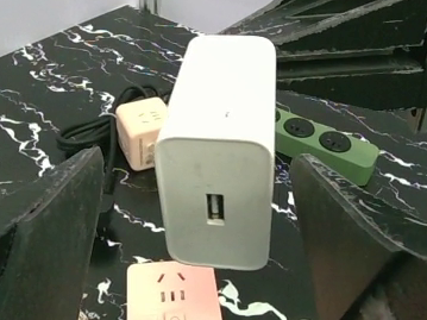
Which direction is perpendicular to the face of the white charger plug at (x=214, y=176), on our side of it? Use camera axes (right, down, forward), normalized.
(-0.14, 0.64, -0.76)
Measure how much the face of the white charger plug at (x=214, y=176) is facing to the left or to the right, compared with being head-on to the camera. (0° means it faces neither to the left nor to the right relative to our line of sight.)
to the left by 10 degrees
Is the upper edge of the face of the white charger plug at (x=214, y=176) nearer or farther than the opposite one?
nearer
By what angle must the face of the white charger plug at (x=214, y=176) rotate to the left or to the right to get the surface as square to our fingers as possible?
turn it to the right by 9 degrees
